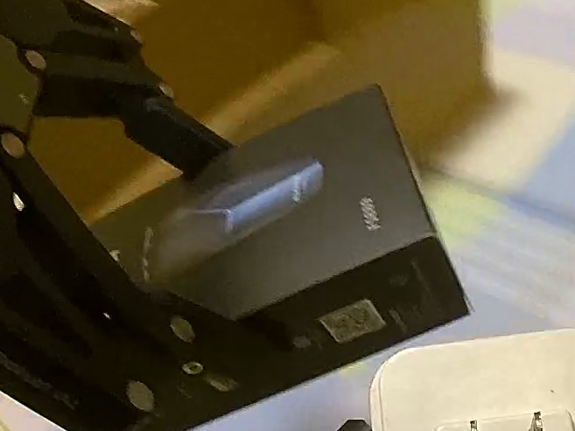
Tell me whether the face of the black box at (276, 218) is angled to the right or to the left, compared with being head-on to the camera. to the left
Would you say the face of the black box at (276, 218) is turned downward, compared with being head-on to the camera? nope
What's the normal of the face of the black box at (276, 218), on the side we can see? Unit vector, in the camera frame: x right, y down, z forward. (-0.41, -0.66, -0.63)
